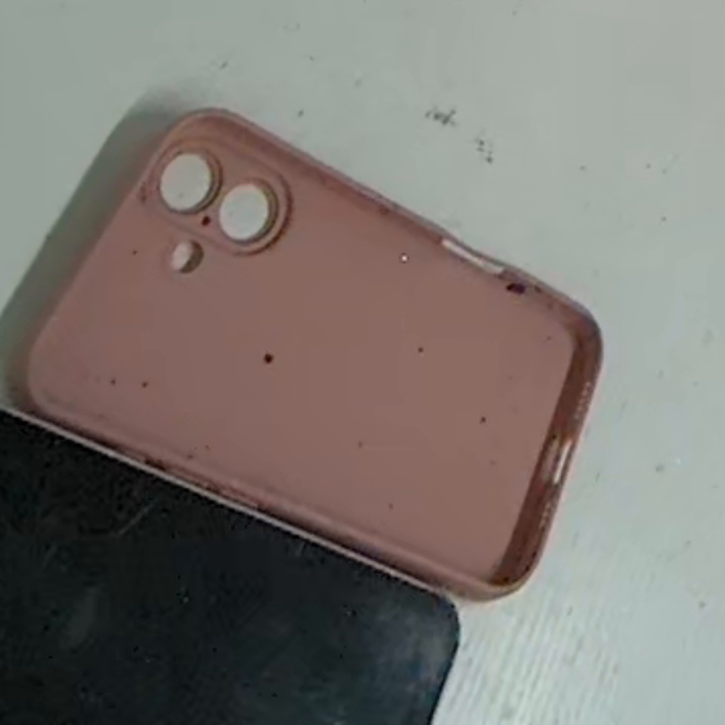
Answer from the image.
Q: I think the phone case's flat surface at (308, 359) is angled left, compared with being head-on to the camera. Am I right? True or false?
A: False.
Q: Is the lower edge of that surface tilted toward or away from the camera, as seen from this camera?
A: Toward the camera.
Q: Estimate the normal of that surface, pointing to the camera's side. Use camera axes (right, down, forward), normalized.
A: [0.44, -0.20, -0.87]
